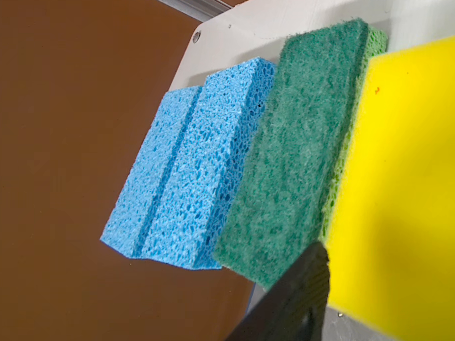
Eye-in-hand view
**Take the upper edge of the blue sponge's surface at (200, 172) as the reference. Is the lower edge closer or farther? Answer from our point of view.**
Closer

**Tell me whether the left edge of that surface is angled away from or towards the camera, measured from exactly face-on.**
Away

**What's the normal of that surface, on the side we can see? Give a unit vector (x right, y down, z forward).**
[-0.88, -0.24, -0.41]

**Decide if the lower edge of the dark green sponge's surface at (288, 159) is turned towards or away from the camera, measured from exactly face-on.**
Towards

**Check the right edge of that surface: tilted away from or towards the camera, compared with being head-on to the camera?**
Towards

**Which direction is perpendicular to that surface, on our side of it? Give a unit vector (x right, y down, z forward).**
[-0.87, -0.24, -0.42]

